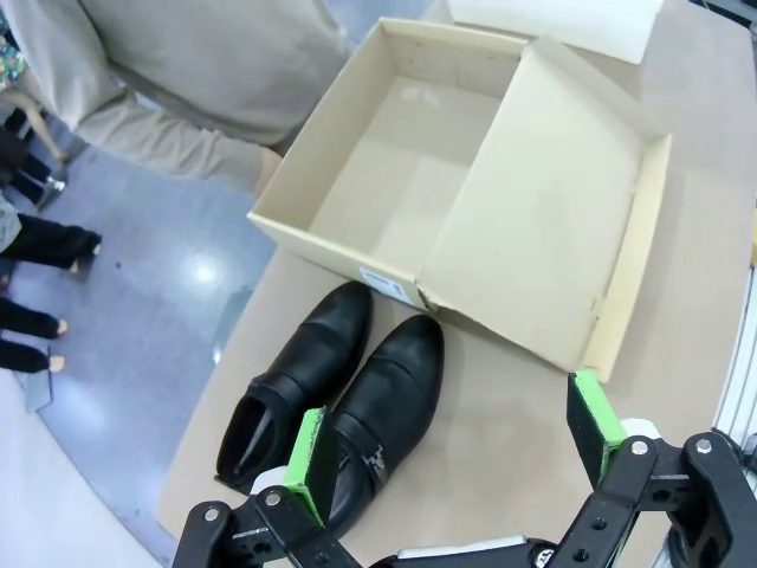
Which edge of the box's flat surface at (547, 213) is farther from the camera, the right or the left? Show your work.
Normal (right, down, forward): x=0.27, y=-0.04, z=-0.96
Result: The right edge.
